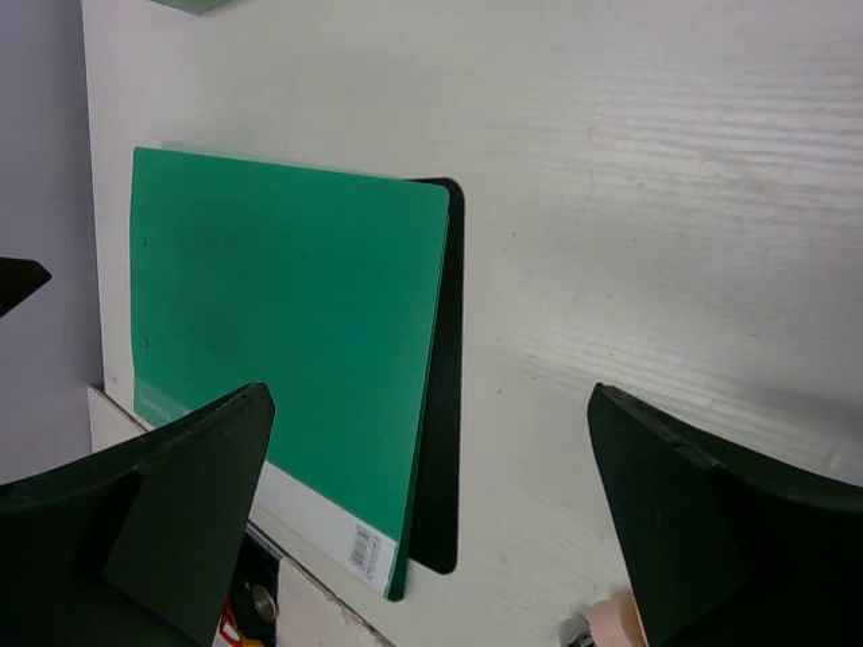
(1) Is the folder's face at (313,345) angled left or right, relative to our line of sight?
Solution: left
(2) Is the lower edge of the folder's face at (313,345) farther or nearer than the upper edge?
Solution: farther
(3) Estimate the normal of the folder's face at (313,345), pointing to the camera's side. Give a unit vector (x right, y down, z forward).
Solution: [-0.57, 0.15, -0.81]
